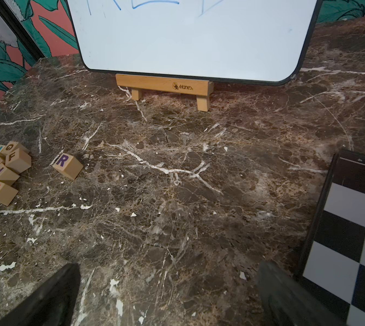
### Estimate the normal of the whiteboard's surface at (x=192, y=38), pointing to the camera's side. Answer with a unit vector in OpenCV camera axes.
x=-0.46, y=0.48, z=-0.75

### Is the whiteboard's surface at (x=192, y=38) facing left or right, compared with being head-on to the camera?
Left

